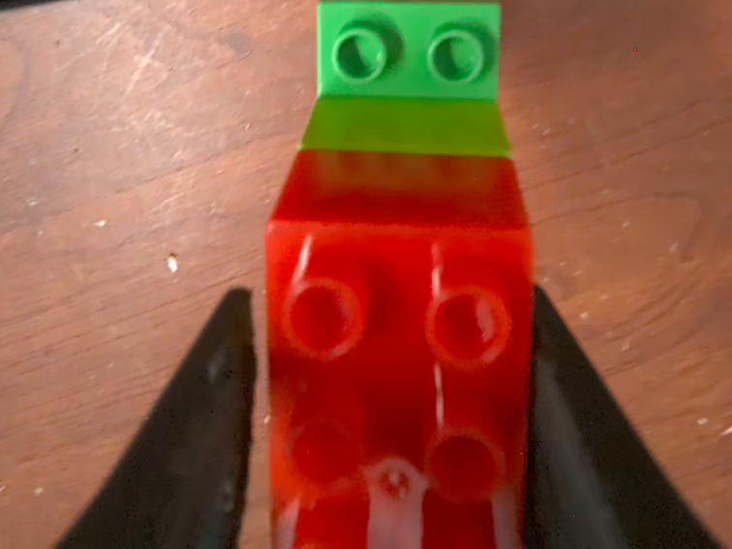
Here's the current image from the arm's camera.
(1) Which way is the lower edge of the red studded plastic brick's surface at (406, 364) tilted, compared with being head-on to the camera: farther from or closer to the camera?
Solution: Farther from the camera.
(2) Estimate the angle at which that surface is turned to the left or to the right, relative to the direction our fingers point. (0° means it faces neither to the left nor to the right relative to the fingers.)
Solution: To the left by 3°.
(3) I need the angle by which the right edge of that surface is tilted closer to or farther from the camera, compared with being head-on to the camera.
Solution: Closer to the camera by 2°.
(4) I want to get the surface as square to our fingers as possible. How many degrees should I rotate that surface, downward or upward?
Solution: Turn it downward by 22°.
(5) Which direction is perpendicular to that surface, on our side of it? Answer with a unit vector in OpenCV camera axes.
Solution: (-0.09, 0.48, -0.87)
